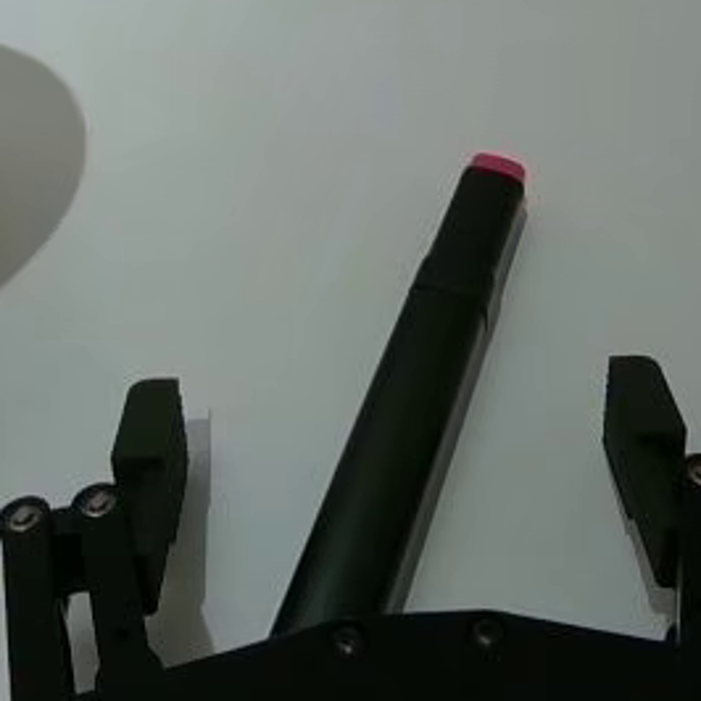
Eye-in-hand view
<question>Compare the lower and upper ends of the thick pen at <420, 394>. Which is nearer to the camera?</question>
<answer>the lower end</answer>
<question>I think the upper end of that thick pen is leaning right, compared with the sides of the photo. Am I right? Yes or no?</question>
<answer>yes</answer>
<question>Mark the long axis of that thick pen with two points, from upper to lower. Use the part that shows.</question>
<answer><510, 160> and <319, 655></answer>
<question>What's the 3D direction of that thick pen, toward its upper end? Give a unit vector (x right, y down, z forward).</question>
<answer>[0.37, -0.81, 0.46]</answer>
